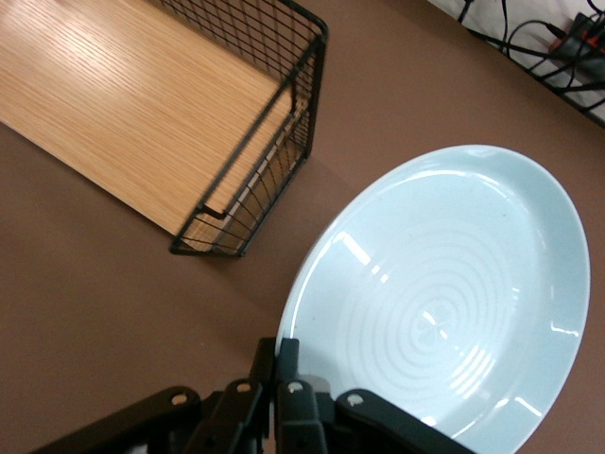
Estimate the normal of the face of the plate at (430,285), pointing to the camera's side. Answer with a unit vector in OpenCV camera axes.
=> x=0.32, y=0.20, z=-0.93
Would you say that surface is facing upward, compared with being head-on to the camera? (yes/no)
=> No.
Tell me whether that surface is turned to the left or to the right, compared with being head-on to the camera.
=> Right.
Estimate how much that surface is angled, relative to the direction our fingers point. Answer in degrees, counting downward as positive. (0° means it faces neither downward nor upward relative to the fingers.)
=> 6
